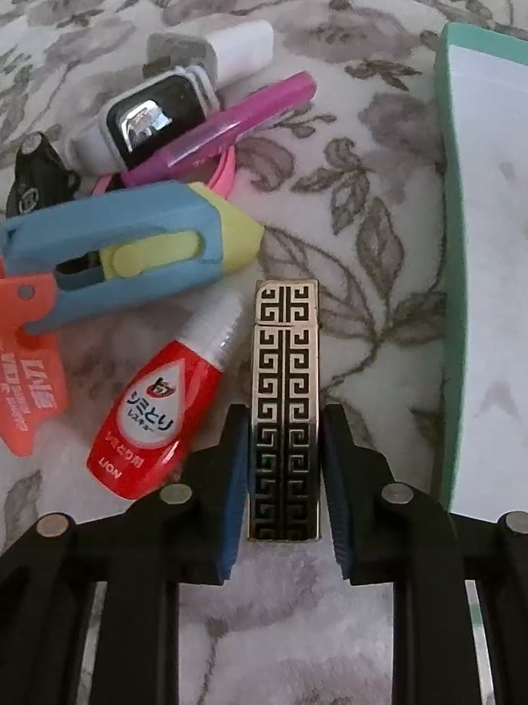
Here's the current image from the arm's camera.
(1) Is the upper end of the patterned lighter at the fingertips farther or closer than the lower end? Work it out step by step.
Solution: Ends: upper x=286, y=279; lower x=284, y=541
Axis, lower to upper (right, down, forward): [0.02, -0.96, 0.27]
Result: farther
